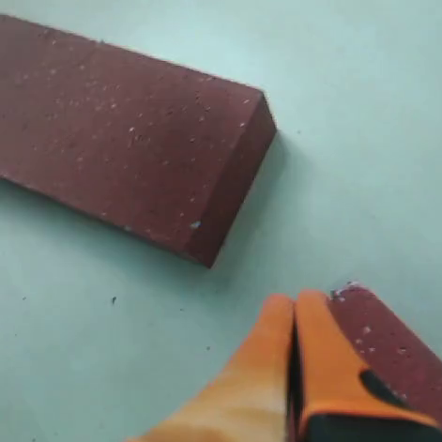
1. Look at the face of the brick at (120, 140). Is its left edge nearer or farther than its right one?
Farther
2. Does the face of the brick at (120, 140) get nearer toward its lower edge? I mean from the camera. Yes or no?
Yes
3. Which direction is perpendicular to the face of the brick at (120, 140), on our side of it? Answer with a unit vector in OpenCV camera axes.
x=-0.29, y=-0.31, z=-0.90
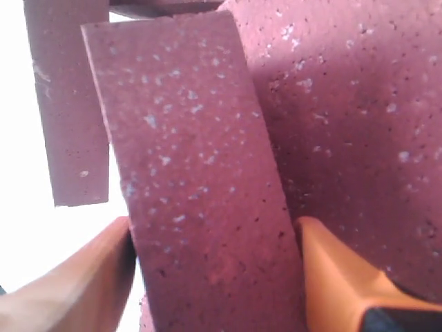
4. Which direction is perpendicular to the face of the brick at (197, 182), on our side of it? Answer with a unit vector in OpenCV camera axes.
x=0.23, y=-0.06, z=-0.97
